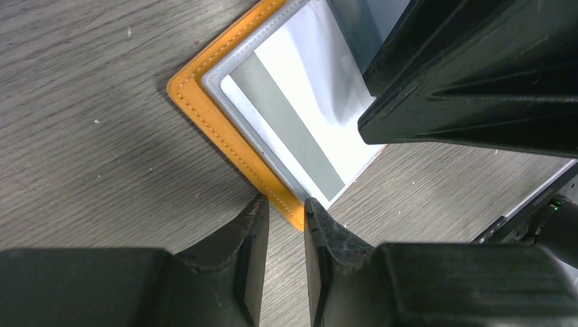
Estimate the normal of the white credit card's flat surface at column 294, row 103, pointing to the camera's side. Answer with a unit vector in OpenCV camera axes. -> x=0.48, y=0.34, z=-0.81
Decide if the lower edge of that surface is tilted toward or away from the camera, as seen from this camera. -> Away.
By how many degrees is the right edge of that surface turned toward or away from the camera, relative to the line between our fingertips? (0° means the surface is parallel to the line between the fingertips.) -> 29 deg away.
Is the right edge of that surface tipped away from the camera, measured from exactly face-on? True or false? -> True.
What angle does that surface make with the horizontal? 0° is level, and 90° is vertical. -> 2 deg.
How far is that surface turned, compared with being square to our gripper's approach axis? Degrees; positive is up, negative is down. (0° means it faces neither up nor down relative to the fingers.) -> 27
